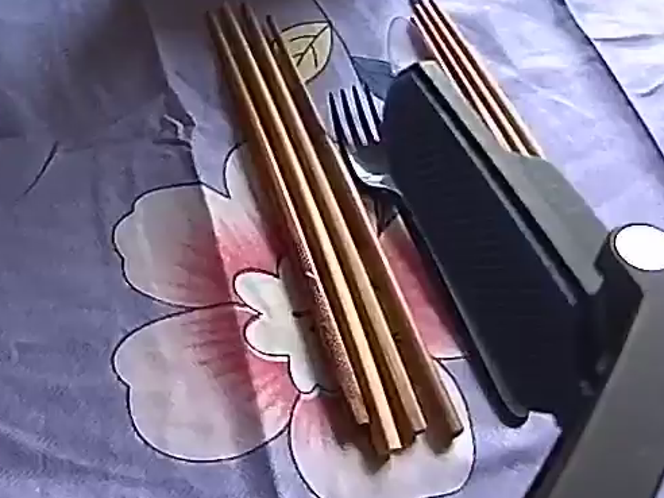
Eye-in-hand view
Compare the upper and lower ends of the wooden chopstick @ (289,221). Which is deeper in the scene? The upper end.
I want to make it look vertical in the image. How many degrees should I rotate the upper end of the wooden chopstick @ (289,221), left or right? Turn it right by 21 degrees.
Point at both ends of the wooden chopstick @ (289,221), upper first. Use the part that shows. (208,14) and (363,427)
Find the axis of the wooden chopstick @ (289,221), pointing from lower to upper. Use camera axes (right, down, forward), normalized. (-0.34, -0.82, 0.45)
